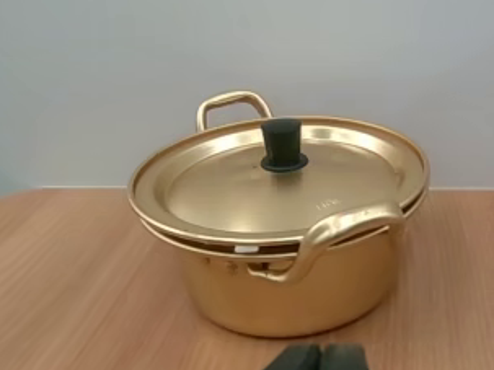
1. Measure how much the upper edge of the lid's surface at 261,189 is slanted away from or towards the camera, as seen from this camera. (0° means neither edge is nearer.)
away from the camera by 65 deg
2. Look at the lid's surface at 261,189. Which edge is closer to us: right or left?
the right edge
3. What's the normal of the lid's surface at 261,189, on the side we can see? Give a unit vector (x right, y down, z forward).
[-0.12, -0.90, -0.41]
